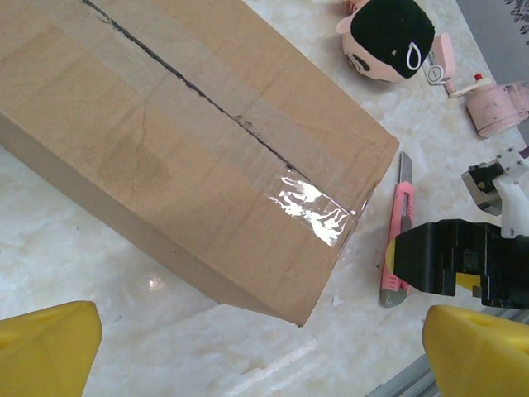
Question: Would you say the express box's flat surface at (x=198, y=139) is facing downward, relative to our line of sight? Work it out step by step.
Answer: Normal (right, down, forward): [0.37, -0.24, -0.90]
Result: Nope.

